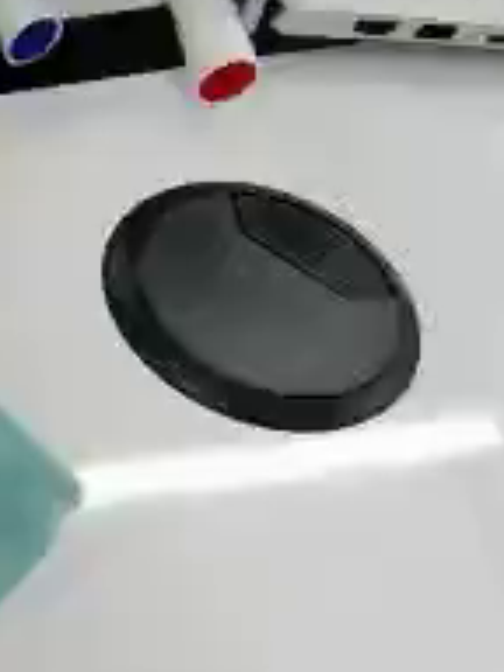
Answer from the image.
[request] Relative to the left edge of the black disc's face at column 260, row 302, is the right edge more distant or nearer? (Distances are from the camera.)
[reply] more distant
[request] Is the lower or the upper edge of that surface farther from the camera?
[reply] upper
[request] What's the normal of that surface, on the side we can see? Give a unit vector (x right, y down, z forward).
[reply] x=0.48, y=-0.53, z=-0.69
